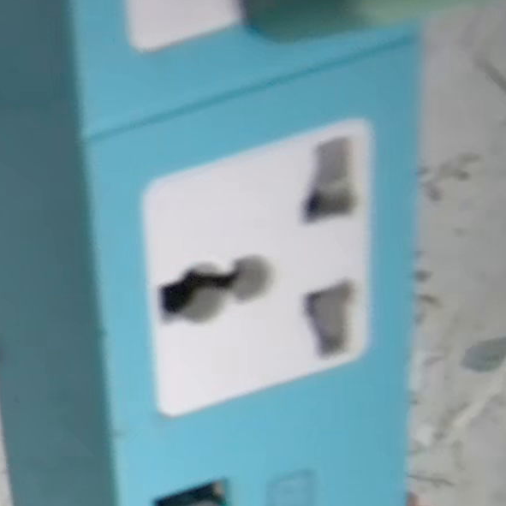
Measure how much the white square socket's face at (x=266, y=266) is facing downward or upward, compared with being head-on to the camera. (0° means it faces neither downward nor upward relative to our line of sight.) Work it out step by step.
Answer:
Normal (right, down, forward): (0.73, 0.08, -0.68)
Result: 8° downward.
